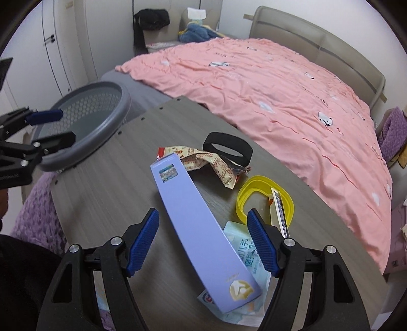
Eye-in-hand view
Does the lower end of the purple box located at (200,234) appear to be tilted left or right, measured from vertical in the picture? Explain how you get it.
Ends: lower (244,304); upper (161,158)
Result: Right
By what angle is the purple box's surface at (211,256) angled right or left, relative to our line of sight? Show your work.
Normal (right, down, forward): x=-0.22, y=-0.60, z=-0.77
Result: Left by 10 degrees
